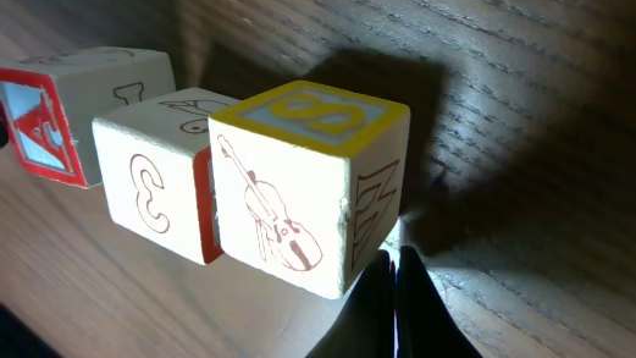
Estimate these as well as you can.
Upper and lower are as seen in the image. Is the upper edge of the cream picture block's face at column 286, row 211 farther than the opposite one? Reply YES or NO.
NO
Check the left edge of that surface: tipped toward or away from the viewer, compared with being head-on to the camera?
away from the viewer
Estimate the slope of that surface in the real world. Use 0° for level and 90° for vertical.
1 deg
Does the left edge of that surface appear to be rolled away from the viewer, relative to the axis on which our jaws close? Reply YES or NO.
YES
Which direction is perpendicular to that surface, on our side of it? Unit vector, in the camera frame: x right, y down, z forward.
(-0.52, 0.43, -0.74)
